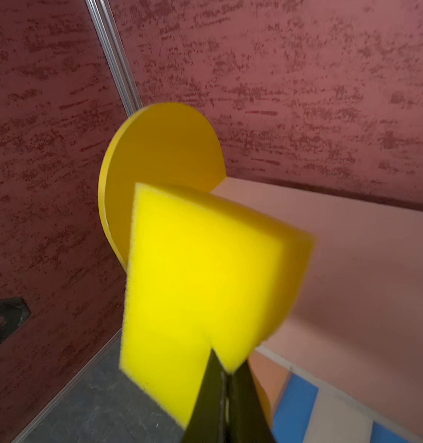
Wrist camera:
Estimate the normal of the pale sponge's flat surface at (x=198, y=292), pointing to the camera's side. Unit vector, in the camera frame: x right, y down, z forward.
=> (-0.63, 0.11, -0.76)
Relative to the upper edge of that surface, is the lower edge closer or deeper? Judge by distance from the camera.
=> Deeper.
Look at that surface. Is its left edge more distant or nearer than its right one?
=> More distant.
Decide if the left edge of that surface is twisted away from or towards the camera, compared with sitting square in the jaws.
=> Away from the camera.
